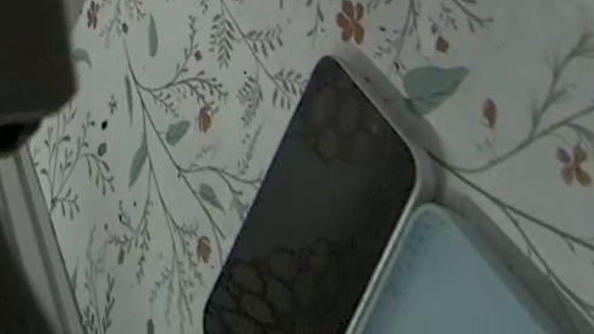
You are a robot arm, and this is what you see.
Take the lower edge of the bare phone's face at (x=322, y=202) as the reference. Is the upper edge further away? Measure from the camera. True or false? true
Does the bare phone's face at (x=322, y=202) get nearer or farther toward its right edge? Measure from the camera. nearer
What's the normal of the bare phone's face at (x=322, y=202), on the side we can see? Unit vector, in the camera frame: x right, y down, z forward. [-0.78, -0.16, -0.61]
